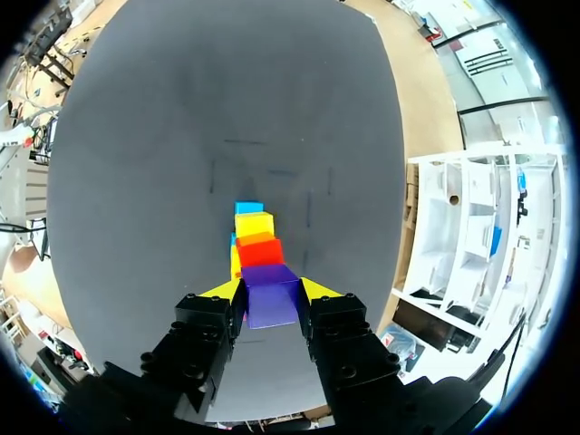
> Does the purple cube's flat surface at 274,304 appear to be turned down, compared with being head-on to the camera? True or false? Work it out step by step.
Normal (right, down, forward): (0.33, 0.12, -0.94)
Result: True
